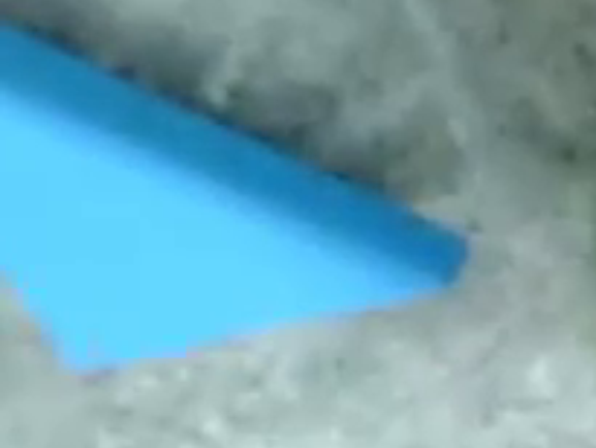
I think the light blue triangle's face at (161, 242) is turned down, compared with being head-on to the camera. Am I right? yes
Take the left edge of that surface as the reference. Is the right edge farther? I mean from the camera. no
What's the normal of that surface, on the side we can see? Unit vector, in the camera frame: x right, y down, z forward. (-0.33, 0.56, -0.76)
